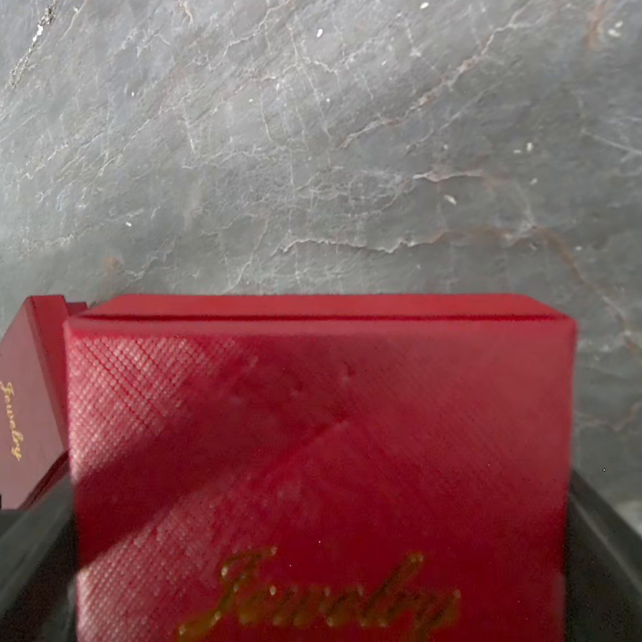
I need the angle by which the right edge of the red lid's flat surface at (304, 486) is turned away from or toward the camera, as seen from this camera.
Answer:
3° toward the camera.
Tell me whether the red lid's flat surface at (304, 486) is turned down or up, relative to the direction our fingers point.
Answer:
Up.
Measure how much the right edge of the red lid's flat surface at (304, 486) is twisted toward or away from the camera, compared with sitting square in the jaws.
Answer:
1° toward the camera.
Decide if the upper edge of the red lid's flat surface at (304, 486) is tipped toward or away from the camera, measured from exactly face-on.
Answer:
Toward the camera.
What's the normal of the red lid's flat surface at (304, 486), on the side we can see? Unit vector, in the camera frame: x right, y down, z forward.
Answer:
x=-0.01, y=0.18, z=-0.98
